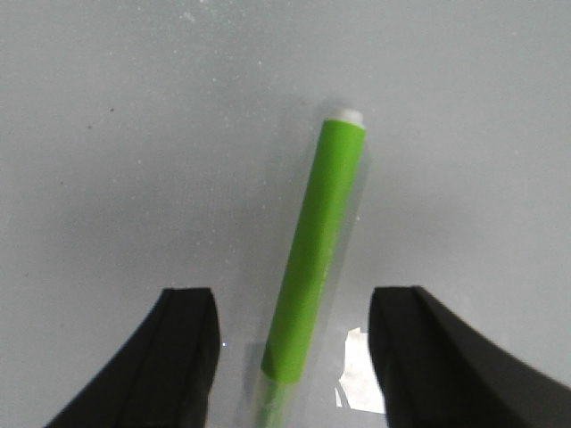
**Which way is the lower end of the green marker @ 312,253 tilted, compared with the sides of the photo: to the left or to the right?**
left

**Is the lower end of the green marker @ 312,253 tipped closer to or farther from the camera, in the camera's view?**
farther

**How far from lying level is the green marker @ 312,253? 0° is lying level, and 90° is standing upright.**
2°

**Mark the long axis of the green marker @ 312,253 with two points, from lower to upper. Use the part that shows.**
273,409 and 349,109

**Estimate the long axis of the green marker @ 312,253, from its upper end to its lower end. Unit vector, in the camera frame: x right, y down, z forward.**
x=-0.24, y=0.97, z=0.08

